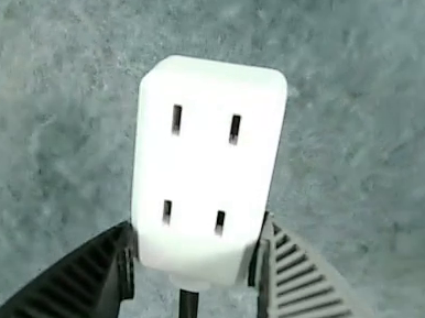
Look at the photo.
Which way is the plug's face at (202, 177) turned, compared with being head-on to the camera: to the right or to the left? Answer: left
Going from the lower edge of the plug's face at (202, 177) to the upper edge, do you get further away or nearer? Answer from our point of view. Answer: nearer
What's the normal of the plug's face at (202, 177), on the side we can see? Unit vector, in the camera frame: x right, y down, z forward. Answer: (-0.13, 0.44, -0.89)
